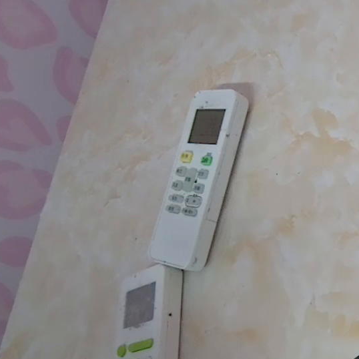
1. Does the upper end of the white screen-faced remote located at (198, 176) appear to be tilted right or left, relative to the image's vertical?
right
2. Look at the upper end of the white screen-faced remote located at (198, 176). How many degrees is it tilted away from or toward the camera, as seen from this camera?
away from the camera by 11°
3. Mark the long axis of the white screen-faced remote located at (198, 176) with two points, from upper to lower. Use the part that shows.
(220, 85) and (176, 268)
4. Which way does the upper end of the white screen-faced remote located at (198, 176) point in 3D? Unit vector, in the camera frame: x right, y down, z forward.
(0.24, -0.96, 0.17)
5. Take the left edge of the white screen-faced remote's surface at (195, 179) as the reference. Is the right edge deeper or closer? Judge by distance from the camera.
closer
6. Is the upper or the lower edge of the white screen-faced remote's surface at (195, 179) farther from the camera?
the upper edge
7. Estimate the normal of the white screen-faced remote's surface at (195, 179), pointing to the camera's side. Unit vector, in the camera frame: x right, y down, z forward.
(-0.81, -0.29, -0.51)
